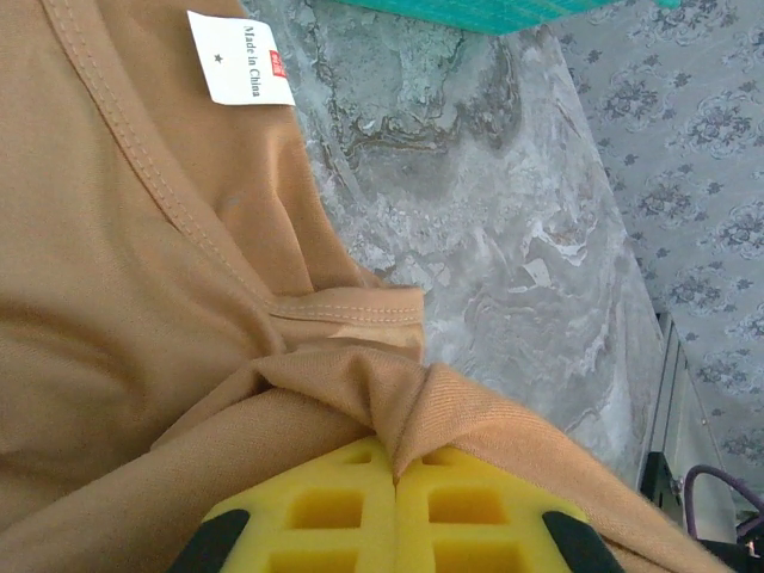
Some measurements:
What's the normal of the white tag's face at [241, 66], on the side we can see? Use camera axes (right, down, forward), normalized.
(0.63, -0.05, -0.78)

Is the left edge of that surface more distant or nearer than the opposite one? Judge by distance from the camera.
Nearer.

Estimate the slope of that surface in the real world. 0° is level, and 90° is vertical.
11°.

